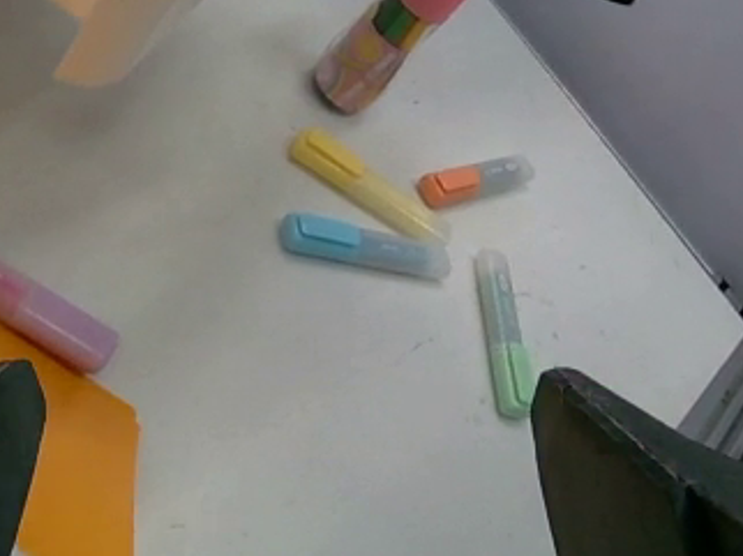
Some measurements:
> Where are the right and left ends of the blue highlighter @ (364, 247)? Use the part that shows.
(450, 266) and (279, 228)
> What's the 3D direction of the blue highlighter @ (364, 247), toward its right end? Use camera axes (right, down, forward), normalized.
[0.77, 0.16, 0.62]
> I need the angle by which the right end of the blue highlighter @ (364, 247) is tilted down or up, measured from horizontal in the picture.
down by 13°
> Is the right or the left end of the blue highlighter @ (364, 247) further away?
the right end
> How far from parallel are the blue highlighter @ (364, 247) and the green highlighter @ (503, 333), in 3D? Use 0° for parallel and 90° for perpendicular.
82°
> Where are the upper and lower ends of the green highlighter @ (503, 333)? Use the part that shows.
(486, 249) and (520, 418)
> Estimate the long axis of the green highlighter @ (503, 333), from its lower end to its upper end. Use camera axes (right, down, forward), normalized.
[-0.10, -0.83, 0.55]
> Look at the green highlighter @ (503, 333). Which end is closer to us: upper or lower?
the lower end
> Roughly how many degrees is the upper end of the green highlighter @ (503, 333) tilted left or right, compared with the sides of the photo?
left by 11°
